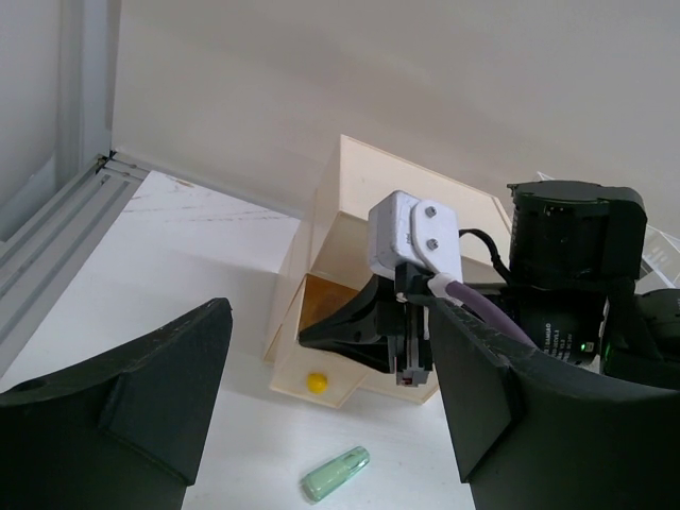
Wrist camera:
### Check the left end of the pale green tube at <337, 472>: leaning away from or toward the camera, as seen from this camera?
Toward

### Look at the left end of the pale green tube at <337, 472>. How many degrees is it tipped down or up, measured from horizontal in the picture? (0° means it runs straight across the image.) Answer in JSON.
{"direction": "down", "degrees": 34}

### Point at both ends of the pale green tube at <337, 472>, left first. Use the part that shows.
<305, 494> and <367, 451>

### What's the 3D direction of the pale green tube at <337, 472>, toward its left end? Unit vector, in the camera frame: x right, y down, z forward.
(-0.71, 0.13, -0.69)

